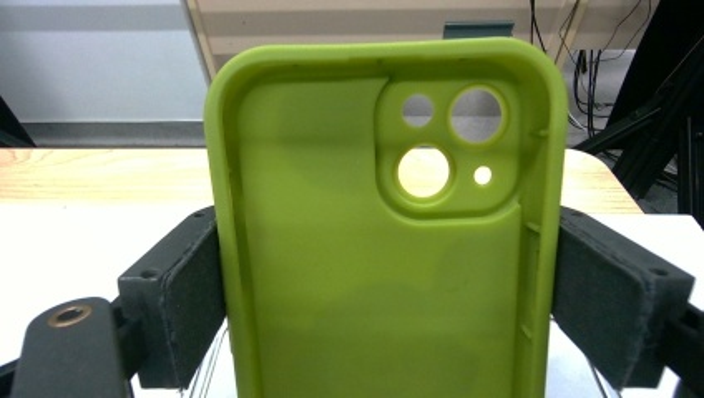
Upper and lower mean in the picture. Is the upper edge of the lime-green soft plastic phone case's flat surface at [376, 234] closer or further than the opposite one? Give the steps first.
Normal (right, down, forward): (-0.01, 0.15, -0.99)
Result: closer

